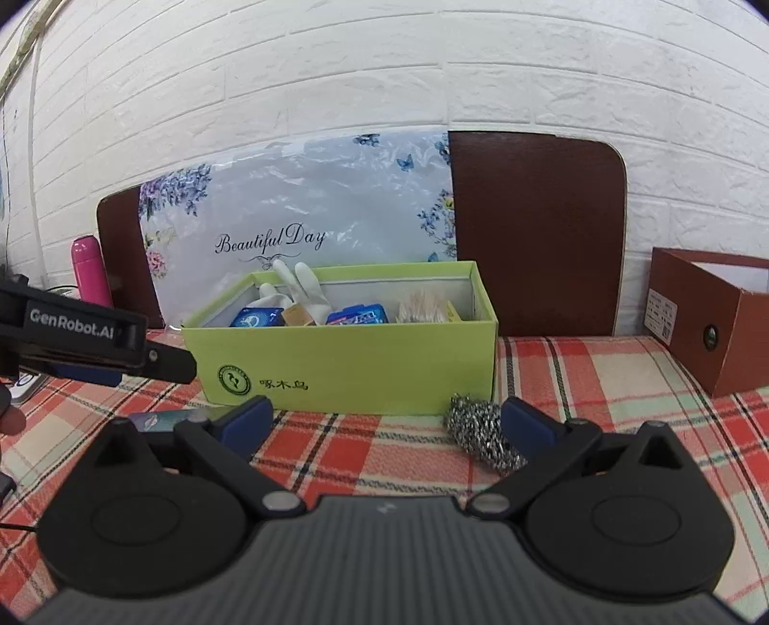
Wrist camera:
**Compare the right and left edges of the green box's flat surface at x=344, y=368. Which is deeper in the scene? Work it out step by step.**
Normal (right, down, forward): (-0.12, 0.42, -0.90)
Result: Left.

